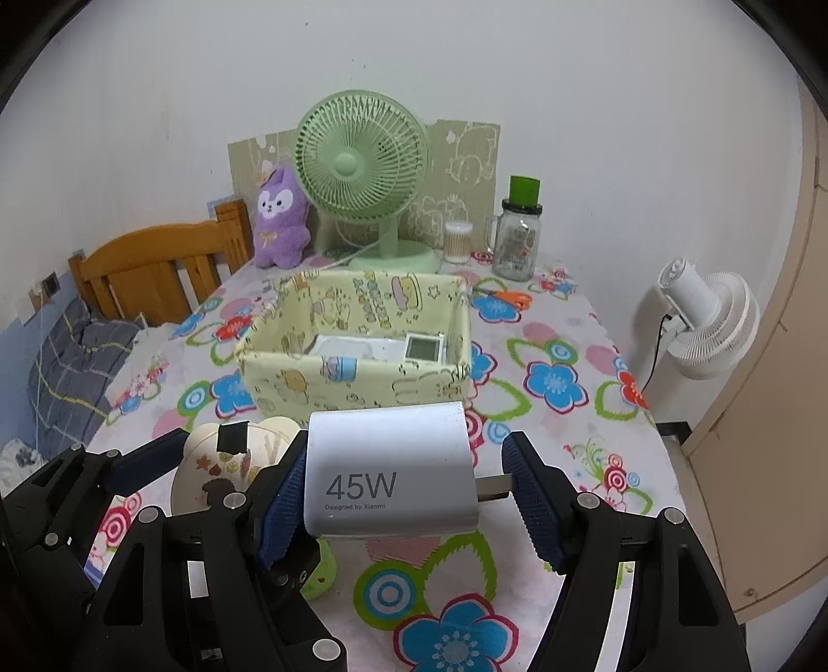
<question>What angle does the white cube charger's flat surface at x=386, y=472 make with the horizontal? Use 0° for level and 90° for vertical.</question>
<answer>14 degrees</answer>
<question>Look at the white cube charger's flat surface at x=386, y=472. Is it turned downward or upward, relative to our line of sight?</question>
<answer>up</answer>
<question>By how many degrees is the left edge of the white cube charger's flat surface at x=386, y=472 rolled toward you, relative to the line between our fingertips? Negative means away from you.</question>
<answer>-3</answer>
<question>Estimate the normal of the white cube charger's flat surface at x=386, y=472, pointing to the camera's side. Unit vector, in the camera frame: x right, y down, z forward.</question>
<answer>(-0.05, -0.64, -0.76)</answer>
